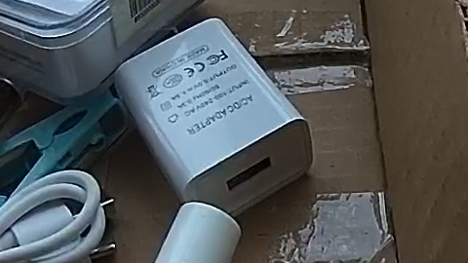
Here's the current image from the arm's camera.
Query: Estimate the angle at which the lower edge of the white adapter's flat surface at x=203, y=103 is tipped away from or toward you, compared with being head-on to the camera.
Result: toward by 43°
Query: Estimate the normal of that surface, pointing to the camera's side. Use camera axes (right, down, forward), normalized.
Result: (-0.19, -0.62, -0.76)
